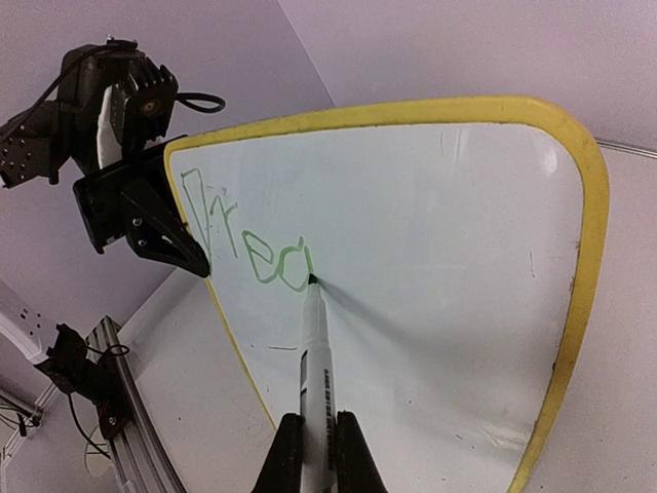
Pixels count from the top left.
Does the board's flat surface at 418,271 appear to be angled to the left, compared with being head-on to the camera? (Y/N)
Y
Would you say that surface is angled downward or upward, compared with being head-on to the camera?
downward
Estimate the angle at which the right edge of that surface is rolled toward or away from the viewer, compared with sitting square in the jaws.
toward the viewer by 42 degrees
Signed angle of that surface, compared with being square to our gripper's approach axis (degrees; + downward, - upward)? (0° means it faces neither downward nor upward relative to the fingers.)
7
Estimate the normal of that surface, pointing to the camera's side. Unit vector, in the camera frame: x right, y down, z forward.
(-0.65, 0.42, -0.63)
